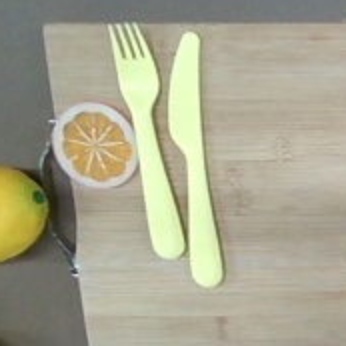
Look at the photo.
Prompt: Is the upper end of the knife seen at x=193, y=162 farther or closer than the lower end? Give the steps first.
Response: Ends: upper x=176, y=33; lower x=210, y=287
Axis, lower to upper (right, down, forward): x=-0.12, y=-0.98, z=-0.16
Result: closer

